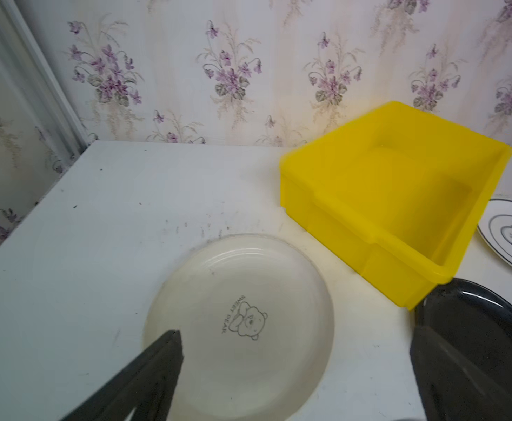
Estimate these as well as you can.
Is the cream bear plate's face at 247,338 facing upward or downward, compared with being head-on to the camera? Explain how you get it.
Normal (right, down, forward): (-0.04, -0.69, -0.73)
Result: Upward.

